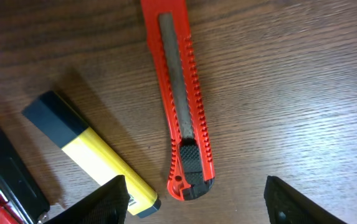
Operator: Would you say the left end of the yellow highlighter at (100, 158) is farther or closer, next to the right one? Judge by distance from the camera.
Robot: closer
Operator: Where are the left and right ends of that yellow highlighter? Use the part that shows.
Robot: (33, 100) and (158, 208)
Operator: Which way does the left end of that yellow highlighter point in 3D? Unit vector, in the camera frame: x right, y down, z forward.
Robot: x=-0.64, y=-0.73, z=-0.24
